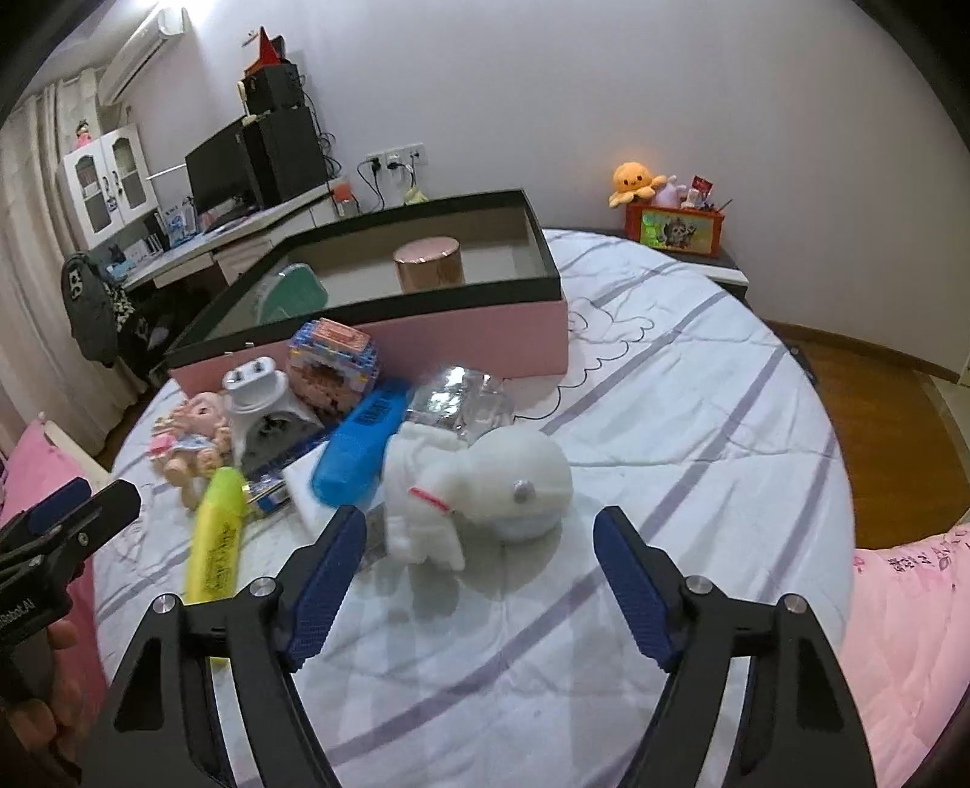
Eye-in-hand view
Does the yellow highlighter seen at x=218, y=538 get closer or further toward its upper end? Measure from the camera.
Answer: Further.
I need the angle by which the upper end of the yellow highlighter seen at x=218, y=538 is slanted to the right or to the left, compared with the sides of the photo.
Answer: 10 deg right.
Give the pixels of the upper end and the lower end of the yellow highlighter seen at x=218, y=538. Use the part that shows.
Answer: x=233, y=468 and x=209, y=609
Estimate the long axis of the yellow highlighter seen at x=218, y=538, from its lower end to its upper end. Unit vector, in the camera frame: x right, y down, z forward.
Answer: x=-0.20, y=-0.66, z=0.72
